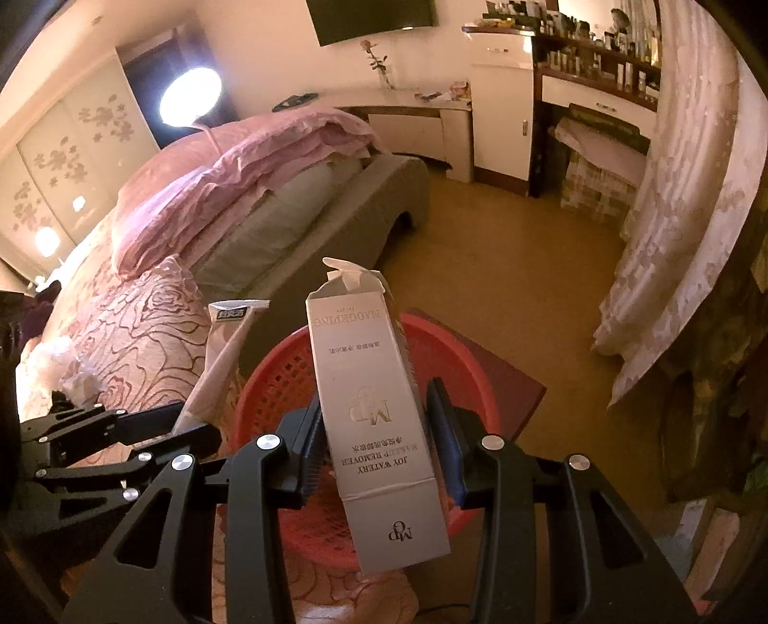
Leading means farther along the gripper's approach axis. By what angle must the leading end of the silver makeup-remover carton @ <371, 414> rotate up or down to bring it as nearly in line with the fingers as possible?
turn it 48° down

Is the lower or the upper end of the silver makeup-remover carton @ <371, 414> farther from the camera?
the upper end

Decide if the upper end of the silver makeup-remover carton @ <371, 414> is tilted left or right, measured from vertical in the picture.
left

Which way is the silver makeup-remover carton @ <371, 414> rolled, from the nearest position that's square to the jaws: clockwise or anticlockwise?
anticlockwise

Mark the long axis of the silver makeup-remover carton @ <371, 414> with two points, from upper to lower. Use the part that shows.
<338, 255> and <411, 567>

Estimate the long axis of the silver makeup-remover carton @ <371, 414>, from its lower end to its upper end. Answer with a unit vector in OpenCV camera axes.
[-0.23, -0.86, 0.45]

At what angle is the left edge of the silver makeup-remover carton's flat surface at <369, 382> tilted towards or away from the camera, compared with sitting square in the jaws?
4° towards the camera

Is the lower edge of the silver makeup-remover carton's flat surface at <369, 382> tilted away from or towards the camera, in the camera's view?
towards the camera

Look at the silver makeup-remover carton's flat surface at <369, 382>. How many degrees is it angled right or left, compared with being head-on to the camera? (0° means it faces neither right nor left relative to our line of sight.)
2° right

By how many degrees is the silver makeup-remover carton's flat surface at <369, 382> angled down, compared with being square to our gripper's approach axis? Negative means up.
-44

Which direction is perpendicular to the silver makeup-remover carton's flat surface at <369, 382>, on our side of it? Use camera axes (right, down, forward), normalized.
[0.08, -0.50, -0.86]

